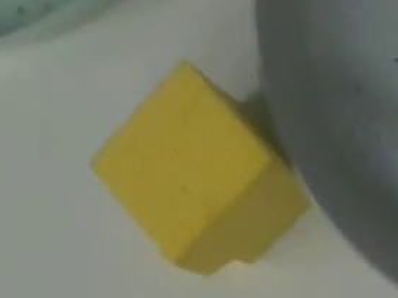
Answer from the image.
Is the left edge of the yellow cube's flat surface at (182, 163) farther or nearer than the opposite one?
Farther

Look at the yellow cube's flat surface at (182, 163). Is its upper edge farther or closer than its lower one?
Farther

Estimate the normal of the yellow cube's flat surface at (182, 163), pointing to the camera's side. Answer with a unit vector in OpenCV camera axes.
[-0.41, -0.25, -0.88]

